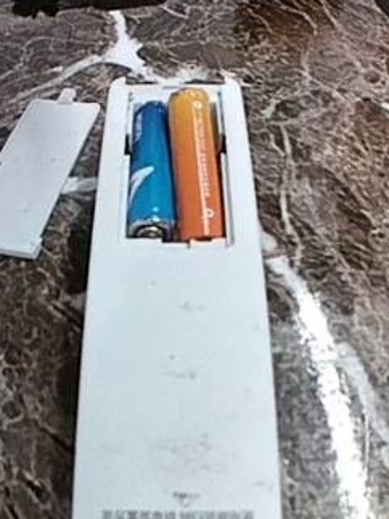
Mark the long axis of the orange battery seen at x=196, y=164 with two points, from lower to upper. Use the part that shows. x=203, y=239 and x=188, y=88
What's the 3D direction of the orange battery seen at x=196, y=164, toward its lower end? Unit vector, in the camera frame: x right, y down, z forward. [0.07, 0.88, -0.47]
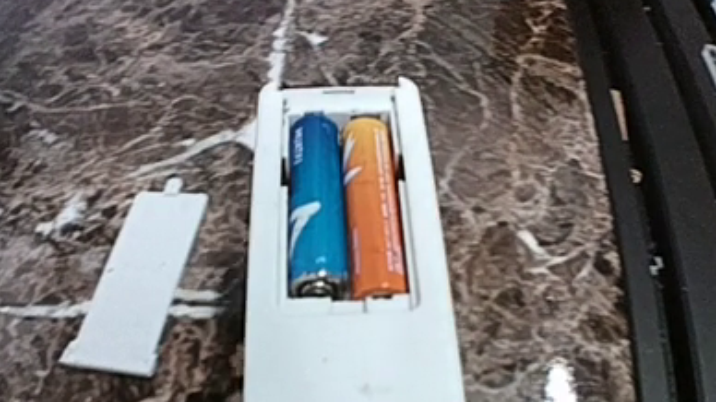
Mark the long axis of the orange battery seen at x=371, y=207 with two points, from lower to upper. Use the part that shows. x=378, y=297 and x=364, y=118
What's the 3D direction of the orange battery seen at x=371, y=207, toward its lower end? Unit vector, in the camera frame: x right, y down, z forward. [0.04, 0.76, -0.65]
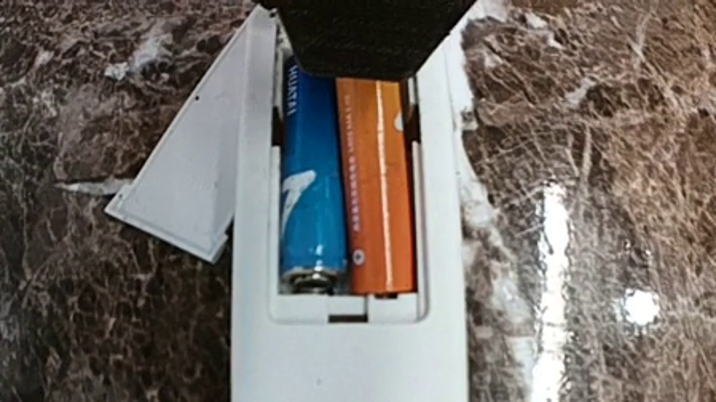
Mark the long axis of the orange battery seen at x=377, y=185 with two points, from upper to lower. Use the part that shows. x=369, y=76 and x=383, y=294
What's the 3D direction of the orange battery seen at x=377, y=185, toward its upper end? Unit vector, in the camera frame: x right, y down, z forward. [-0.05, -0.94, 0.33]
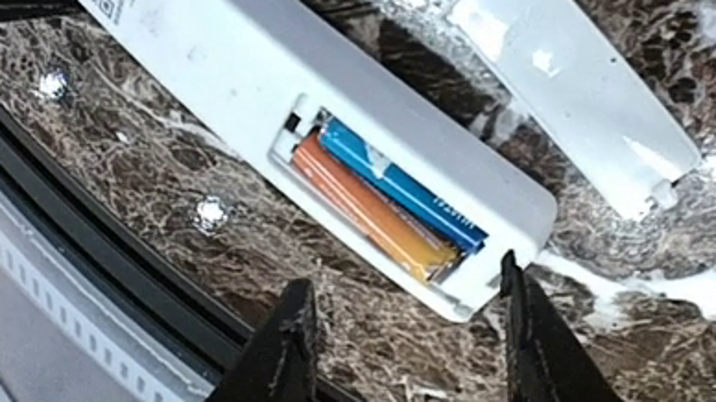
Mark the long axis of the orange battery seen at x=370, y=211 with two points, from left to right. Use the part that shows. x=297, y=147 and x=445, y=273
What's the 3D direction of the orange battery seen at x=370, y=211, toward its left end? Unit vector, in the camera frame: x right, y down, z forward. [-0.74, -0.65, 0.18]
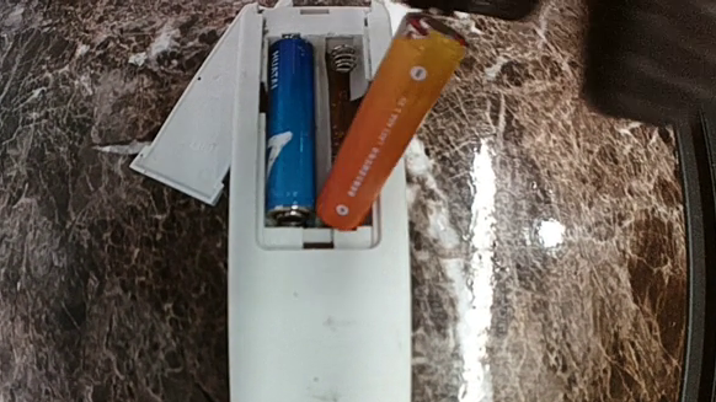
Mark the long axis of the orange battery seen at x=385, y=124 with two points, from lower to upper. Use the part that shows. x=332, y=227 and x=438, y=20
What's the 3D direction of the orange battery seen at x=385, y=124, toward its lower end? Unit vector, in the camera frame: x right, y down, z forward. [-0.38, 0.71, 0.59]
